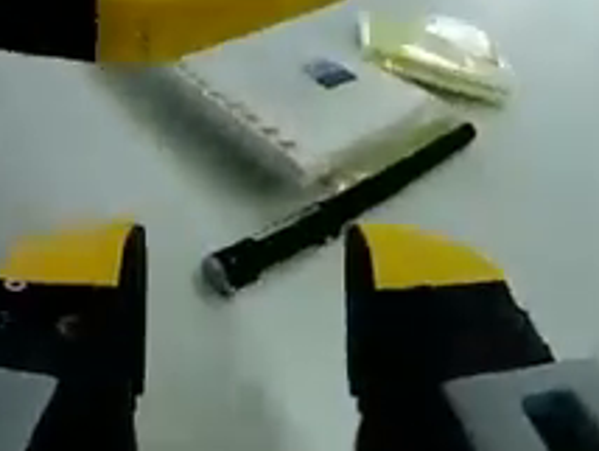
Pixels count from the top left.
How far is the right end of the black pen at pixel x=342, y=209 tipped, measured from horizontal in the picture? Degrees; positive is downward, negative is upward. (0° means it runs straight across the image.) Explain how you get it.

Ends: right x=473, y=125; left x=204, y=282
Result: -30

